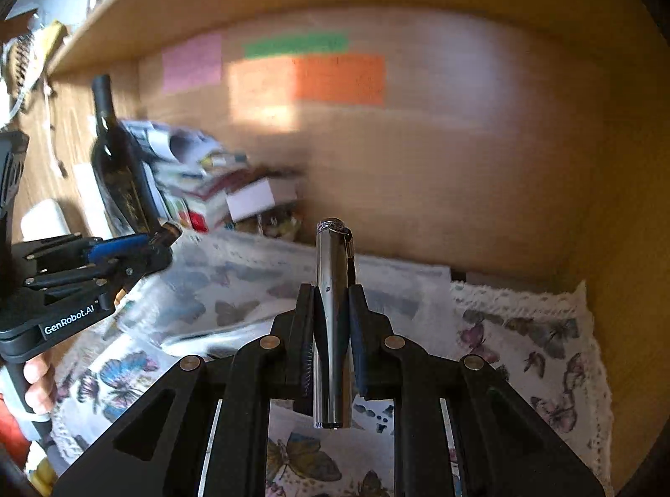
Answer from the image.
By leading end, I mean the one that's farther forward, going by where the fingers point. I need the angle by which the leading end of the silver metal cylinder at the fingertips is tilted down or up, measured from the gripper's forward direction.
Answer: Up by 38°.
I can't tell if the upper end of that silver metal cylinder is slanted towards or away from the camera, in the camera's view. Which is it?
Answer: Away.
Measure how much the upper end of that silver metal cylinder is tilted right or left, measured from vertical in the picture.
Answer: Right by 1°.
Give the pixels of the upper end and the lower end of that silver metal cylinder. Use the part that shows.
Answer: (333, 219) and (331, 428)
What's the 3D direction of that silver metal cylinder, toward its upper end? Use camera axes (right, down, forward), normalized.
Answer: x=0.00, y=-0.83, z=0.55
